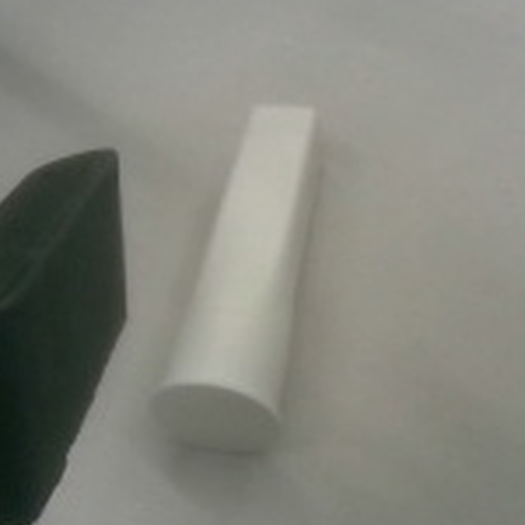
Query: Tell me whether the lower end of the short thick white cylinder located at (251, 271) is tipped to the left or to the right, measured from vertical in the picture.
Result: left
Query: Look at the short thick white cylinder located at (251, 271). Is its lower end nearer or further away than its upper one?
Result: nearer
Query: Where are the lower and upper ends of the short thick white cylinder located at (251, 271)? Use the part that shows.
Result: (211, 449) and (289, 105)
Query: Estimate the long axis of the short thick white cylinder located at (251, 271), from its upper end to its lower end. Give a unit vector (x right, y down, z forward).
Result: (-0.17, 0.77, -0.62)
